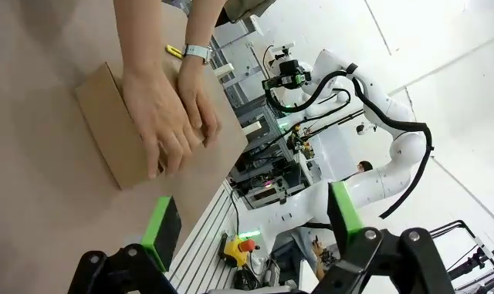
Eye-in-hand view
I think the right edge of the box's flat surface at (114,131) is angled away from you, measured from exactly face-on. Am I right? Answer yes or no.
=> no
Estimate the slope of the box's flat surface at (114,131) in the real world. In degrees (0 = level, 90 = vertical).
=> 87 deg
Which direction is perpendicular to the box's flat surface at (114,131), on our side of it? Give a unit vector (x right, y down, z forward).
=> [-0.12, 0.31, -0.94]
